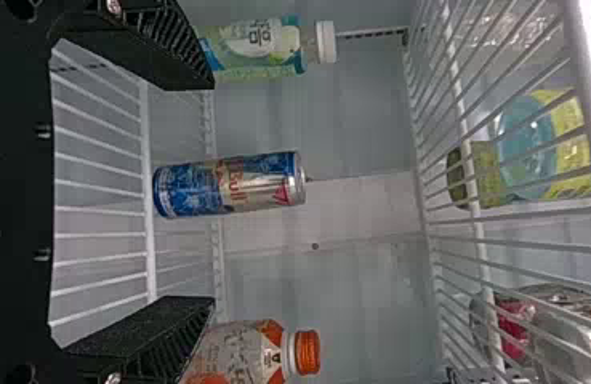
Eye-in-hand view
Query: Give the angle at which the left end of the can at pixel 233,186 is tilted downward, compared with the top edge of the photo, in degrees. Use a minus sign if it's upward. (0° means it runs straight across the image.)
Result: 7
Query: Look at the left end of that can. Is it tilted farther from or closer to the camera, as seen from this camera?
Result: farther
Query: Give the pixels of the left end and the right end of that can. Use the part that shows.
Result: 153,196 and 305,177
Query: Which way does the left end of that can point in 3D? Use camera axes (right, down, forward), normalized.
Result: x=-0.98, y=0.12, z=0.15
